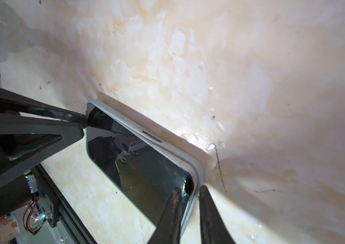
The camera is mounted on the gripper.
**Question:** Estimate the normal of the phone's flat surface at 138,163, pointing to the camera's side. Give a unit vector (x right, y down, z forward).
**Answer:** [-0.59, 0.20, -0.78]

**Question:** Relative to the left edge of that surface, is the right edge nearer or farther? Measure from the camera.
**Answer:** Nearer.

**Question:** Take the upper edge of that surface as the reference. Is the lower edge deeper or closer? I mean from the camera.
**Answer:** Deeper.

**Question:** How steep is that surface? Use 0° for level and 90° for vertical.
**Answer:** 3°.

